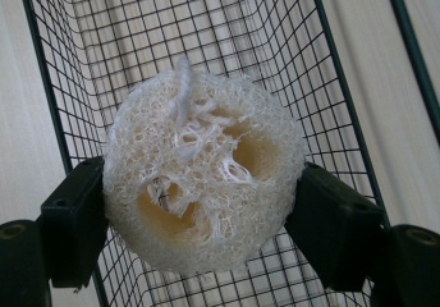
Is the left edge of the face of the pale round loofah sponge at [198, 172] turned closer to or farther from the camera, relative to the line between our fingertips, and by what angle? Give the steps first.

Normal (right, down, forward): x=0.26, y=0.15, z=-0.96
Line between the fingertips: x=0.98, y=0.01, z=0.19
Result: closer to the camera by 4 deg

